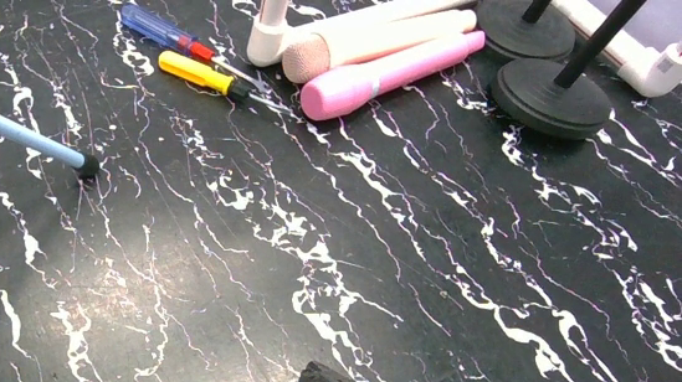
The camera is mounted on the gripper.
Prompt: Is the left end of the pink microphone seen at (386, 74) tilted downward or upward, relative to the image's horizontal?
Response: down

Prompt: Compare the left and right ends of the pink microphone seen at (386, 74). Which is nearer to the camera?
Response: left

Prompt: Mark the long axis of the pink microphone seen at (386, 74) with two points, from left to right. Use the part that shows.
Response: (301, 105) and (484, 38)

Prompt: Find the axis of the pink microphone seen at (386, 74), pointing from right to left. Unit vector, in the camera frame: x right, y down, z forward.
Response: (-0.69, 0.31, -0.66)

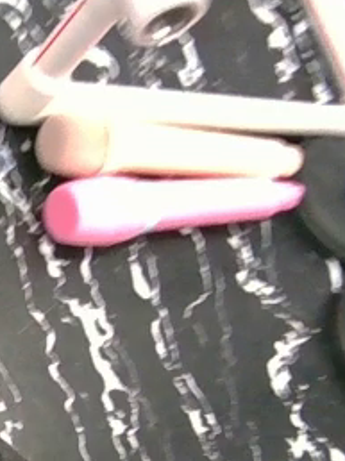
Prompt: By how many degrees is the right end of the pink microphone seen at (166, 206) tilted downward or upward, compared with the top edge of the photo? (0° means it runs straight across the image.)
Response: up by 4°

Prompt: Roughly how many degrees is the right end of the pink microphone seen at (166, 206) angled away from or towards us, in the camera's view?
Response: away by 52°

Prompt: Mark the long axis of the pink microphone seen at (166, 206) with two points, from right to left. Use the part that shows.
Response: (303, 196) and (43, 214)

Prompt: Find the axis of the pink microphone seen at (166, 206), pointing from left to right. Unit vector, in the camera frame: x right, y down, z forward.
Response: (0.62, -0.05, 0.78)

